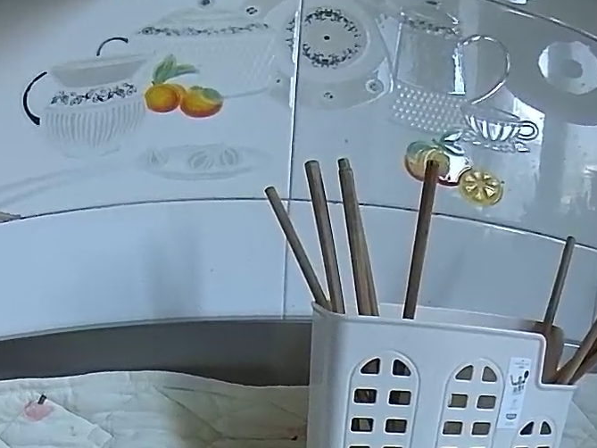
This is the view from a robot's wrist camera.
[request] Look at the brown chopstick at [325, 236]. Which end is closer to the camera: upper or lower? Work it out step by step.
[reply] Ends: upper [311, 159]; lower [339, 313]
Axis, lower to upper (right, down, forward): (-0.18, -0.92, -0.36)
Result: the upper end
